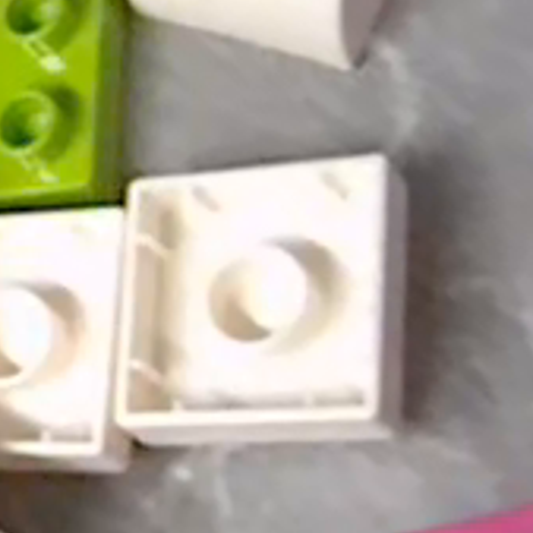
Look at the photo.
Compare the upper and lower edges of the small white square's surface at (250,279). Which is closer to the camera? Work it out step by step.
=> Normal (right, down, forward): (-0.31, -0.24, -0.92)
Result: lower
